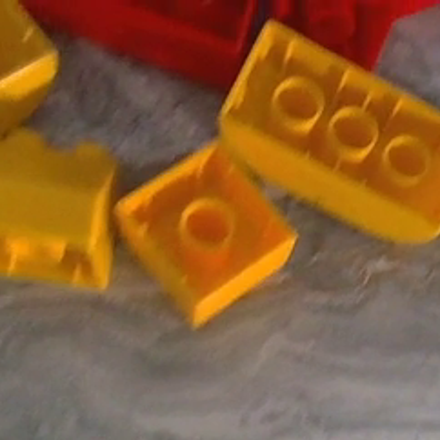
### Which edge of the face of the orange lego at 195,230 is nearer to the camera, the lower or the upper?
lower

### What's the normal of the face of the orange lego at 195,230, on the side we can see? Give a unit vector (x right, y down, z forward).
[-0.04, -0.35, -0.94]

